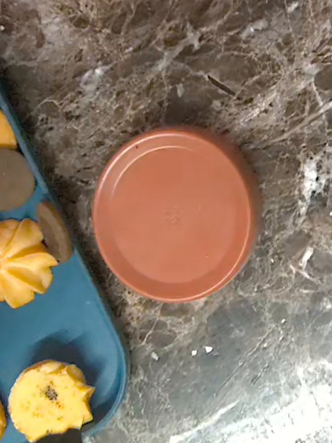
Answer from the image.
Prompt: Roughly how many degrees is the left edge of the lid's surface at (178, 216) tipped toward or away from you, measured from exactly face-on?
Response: 16 degrees away

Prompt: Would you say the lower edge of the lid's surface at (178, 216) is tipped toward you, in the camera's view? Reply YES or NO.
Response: NO

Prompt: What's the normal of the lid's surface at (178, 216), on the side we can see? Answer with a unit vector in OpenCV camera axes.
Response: [-0.30, 0.16, -0.94]

